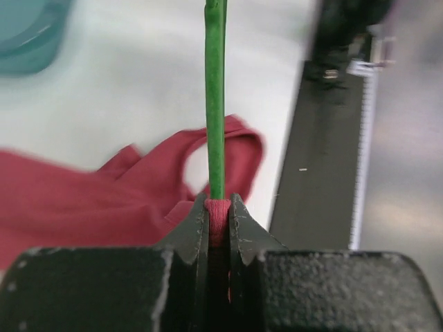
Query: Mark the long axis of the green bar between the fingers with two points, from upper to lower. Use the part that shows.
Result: (x=215, y=0) and (x=215, y=198)
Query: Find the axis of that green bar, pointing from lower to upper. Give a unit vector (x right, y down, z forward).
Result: [0.00, -0.99, -0.12]
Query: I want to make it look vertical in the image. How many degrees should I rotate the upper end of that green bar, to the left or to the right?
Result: 0°.
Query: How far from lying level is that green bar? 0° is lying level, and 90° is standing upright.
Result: 22°.
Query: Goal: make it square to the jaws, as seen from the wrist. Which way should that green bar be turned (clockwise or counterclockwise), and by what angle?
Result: Turn it 1° CCW.
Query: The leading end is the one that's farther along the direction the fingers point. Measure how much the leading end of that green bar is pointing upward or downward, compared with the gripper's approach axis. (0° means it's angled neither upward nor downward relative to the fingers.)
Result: 47° up.
